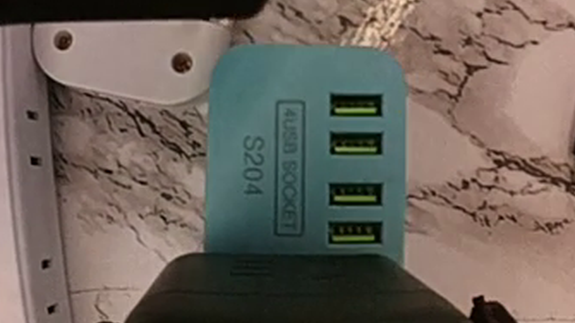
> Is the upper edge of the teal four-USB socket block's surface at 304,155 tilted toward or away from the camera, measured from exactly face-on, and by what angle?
Away by 3°
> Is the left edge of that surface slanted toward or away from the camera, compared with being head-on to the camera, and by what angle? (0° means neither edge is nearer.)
Toward by 2°
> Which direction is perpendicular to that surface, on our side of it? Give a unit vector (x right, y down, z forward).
(0.01, -0.04, -1.00)
